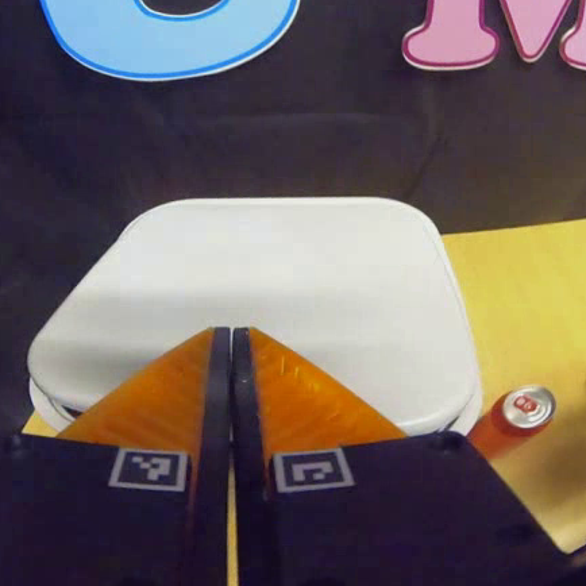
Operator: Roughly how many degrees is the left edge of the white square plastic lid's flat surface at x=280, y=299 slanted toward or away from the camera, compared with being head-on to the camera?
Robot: 0°
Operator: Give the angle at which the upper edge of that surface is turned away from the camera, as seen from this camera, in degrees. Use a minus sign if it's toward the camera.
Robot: 42
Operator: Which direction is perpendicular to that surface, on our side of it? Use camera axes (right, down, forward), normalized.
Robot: [0.01, -0.68, -0.73]
